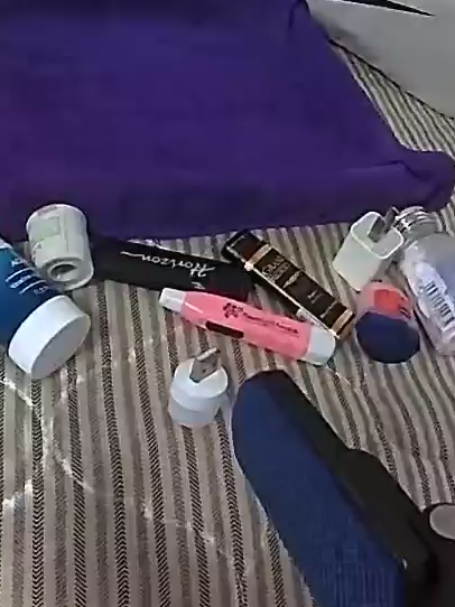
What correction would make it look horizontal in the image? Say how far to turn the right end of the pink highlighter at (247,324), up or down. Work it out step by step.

Ends: right (334,352); left (159,295)
Result: Turn it 18° up

